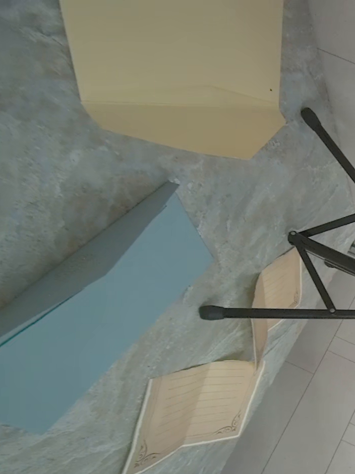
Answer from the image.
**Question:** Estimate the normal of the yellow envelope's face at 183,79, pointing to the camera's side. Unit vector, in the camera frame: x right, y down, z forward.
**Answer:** [0.68, 0.32, -0.66]

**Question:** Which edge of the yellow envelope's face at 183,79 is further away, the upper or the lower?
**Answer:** lower

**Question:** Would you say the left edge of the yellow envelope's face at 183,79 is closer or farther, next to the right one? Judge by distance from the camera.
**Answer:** closer

